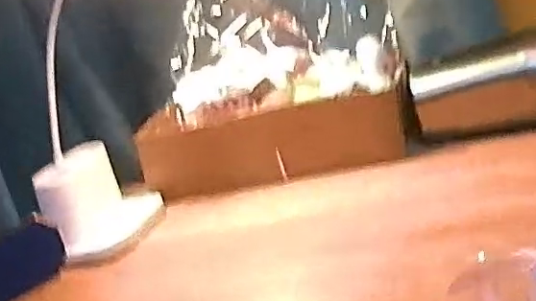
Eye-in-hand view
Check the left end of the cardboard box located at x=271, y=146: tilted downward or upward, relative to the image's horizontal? downward
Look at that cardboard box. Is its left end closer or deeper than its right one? deeper
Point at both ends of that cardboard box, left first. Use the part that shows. x=139, y=175 and x=407, y=122
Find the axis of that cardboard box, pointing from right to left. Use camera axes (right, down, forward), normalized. [-0.93, 0.16, 0.34]
